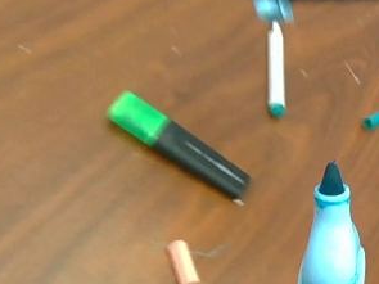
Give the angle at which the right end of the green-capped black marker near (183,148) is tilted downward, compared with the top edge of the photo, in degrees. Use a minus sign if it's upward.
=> 34
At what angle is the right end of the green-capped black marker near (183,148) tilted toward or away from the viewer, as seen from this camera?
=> Toward the viewer by 2 degrees.
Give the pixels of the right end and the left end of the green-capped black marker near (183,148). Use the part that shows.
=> (245,190) and (114,101)
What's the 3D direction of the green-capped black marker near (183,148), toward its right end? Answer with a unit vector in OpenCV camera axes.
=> x=0.82, y=0.58, z=-0.04
